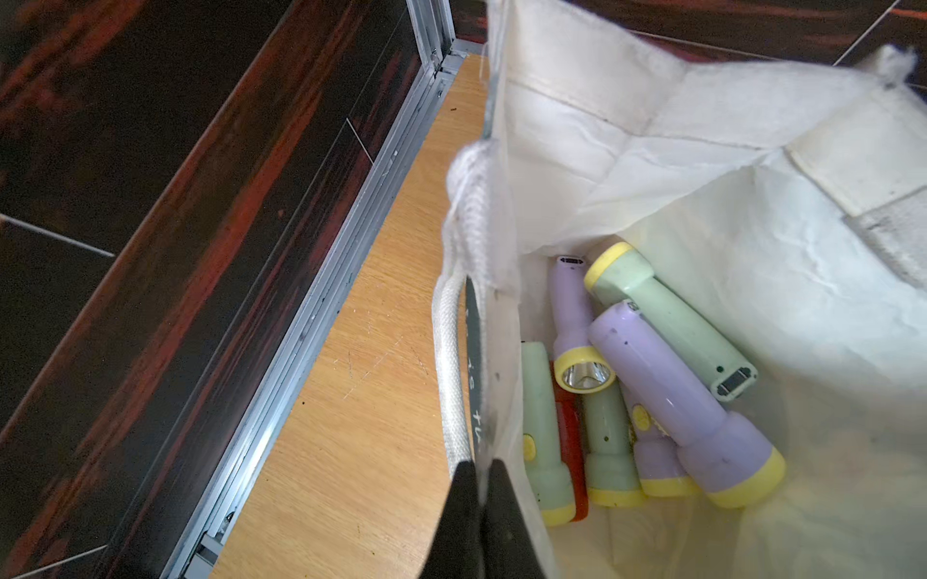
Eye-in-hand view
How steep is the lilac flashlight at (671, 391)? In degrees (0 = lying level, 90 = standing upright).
4°.
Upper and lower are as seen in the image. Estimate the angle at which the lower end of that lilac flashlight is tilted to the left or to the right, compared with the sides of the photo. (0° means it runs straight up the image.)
To the right by 40°.
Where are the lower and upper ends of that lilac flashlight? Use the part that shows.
(761, 499) and (604, 312)
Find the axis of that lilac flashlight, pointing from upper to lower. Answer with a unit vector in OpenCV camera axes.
x=0.53, y=0.75, z=-0.39
